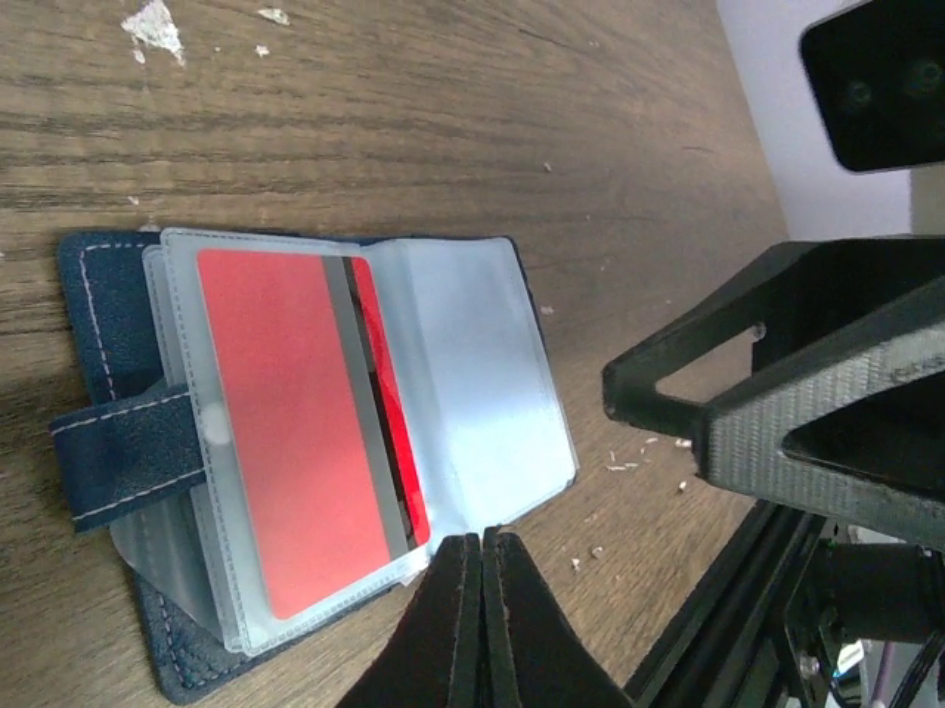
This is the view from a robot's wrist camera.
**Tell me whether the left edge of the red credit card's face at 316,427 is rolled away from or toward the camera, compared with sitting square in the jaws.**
toward

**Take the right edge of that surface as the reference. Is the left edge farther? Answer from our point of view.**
no

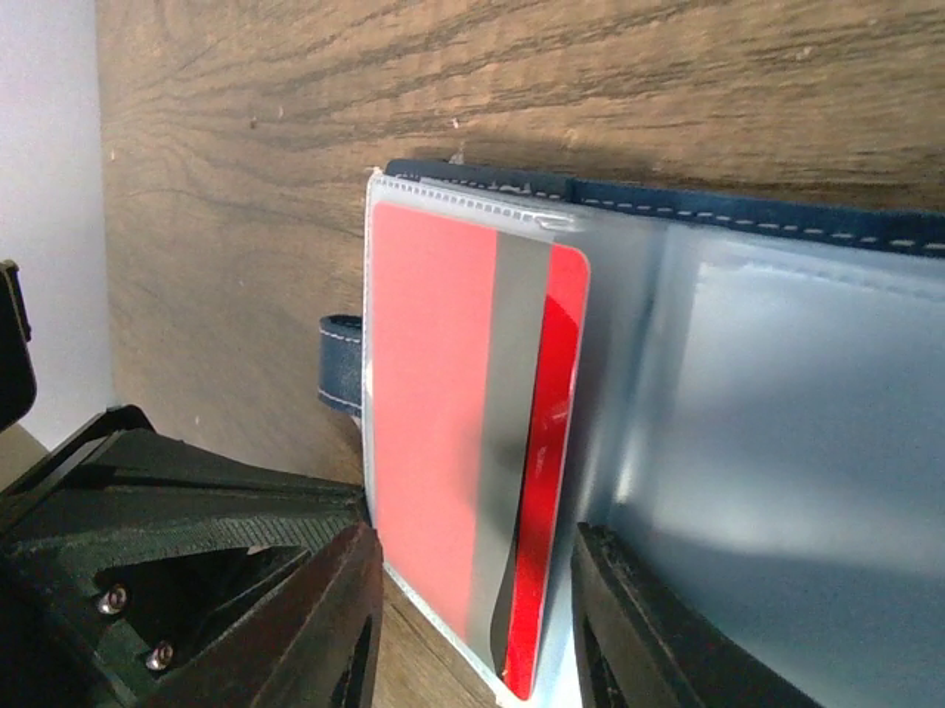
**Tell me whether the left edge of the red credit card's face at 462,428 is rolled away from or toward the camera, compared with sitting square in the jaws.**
away

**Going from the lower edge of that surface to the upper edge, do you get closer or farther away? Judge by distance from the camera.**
closer

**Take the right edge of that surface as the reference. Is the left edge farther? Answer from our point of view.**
yes

